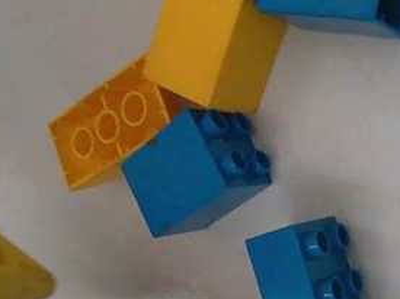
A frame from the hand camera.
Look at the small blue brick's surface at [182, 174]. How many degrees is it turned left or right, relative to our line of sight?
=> 39° left
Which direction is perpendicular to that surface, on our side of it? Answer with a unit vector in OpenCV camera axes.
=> [-0.60, 0.00, -0.80]
